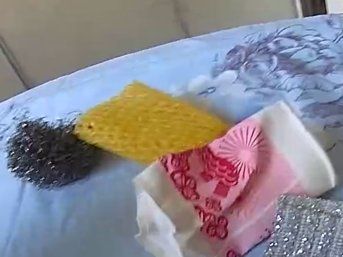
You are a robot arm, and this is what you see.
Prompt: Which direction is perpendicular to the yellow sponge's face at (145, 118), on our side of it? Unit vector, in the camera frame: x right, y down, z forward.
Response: (0.00, -0.71, -0.70)

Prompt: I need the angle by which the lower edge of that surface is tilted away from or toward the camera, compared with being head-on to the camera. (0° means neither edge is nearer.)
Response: 47 deg toward the camera

